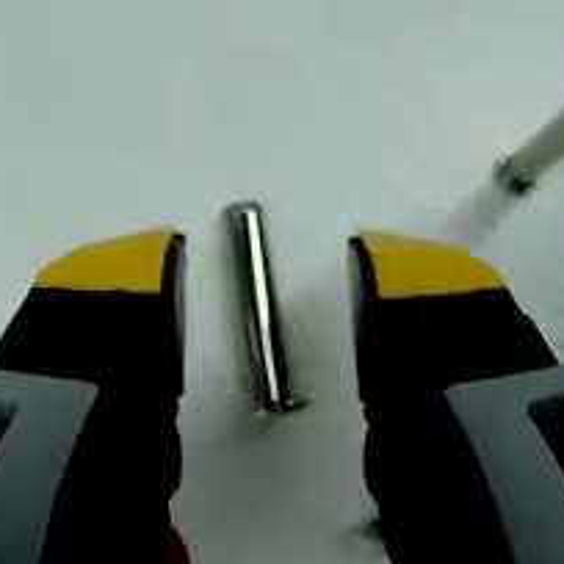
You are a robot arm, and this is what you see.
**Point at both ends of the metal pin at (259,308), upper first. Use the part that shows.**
(242,202) and (277,413)

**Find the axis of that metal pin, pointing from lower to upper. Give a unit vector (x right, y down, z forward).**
x=-0.17, y=-0.97, z=0.15

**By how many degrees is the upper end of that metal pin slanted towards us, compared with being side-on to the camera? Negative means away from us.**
-7

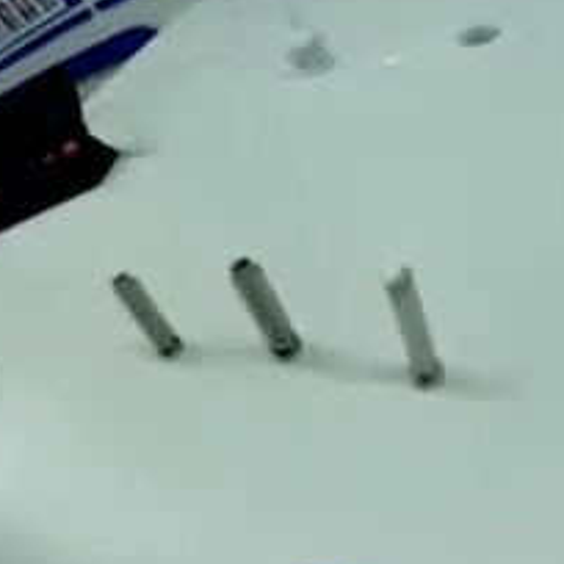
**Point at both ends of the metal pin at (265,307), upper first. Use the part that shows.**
(237,259) and (292,356)

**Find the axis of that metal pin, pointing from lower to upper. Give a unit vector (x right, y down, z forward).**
x=-0.39, y=-0.71, z=-0.58

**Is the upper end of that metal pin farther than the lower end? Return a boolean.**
false

